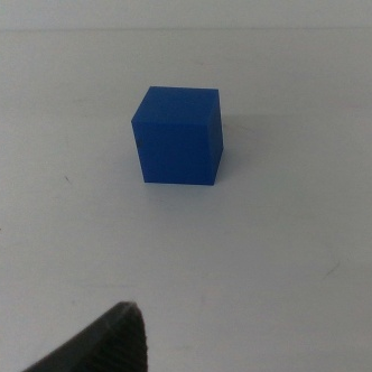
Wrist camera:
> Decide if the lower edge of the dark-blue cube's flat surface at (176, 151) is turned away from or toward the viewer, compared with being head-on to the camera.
away from the viewer
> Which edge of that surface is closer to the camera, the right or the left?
the right edge
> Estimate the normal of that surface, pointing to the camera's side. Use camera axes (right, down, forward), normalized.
x=-0.15, y=0.65, z=-0.75
